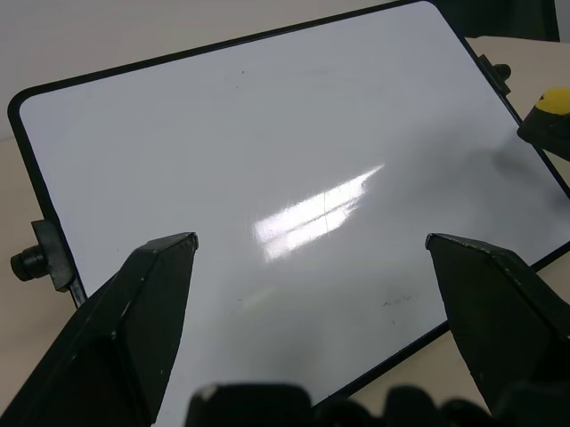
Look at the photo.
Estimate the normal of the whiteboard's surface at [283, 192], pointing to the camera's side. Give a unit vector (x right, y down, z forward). (0.21, -0.35, -0.91)
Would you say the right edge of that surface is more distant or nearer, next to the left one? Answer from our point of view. More distant
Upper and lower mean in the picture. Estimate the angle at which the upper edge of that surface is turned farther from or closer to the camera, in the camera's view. 24° farther from the camera
